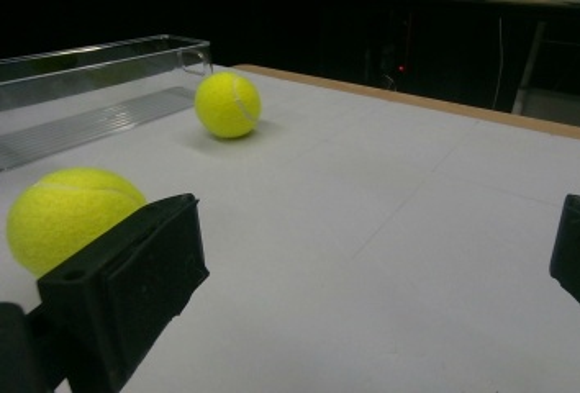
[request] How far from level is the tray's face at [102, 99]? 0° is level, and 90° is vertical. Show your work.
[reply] Normal (right, down, forward): (0.75, 0.39, -0.53)
Up: (-0.07, -0.84, -0.54)
Result: 85°.
